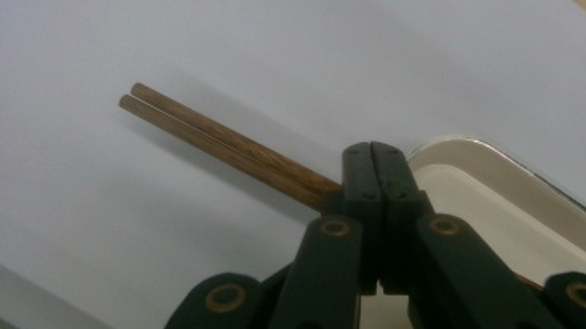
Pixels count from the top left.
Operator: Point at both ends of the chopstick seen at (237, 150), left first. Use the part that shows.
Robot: (125, 91) and (333, 200)
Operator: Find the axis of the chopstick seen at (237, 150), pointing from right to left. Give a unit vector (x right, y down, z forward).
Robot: [-0.88, -0.47, 0.06]
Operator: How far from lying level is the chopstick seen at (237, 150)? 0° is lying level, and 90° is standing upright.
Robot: 4°
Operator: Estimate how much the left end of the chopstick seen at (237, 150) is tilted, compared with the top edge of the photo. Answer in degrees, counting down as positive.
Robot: -28
